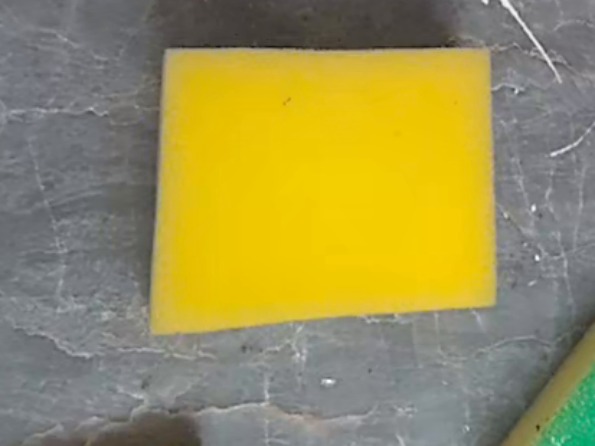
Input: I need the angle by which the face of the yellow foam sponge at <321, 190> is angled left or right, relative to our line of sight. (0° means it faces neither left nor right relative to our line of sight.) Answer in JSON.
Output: {"direction": "right", "degrees": 11}
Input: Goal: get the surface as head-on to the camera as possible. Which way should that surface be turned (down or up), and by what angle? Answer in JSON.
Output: {"turn": "up", "degrees": 2}
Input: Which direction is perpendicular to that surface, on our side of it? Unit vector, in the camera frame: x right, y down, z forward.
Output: (0.17, 0.07, -0.98)
